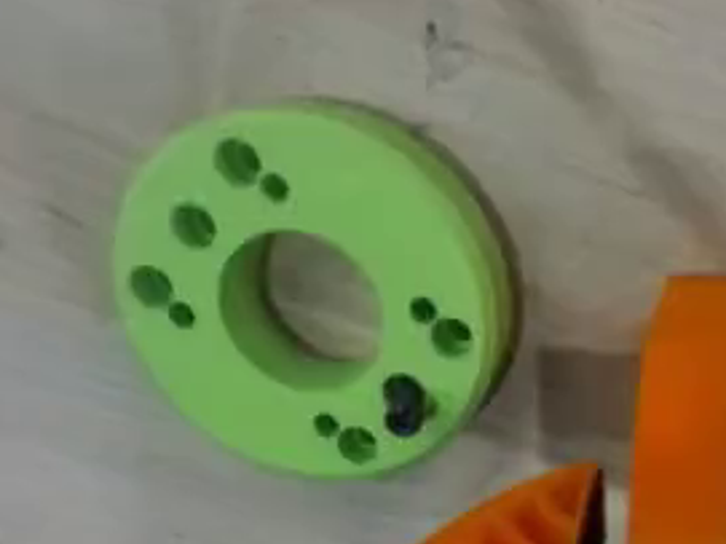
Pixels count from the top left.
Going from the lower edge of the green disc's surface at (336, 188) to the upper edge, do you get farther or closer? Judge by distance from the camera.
closer
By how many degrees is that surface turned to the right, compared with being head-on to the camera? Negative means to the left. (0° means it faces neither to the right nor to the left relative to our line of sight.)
-22
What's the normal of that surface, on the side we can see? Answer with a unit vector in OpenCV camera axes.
[-0.34, 0.28, -0.90]
